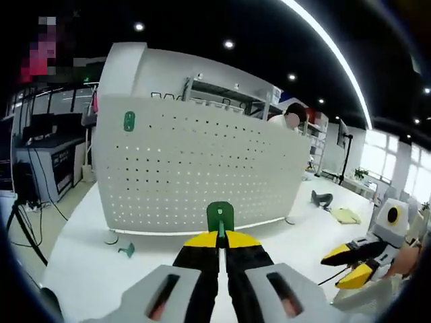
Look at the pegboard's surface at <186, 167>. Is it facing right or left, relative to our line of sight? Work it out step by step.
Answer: Normal (right, down, forward): x=0.34, y=0.27, z=-0.90
Result: Right.
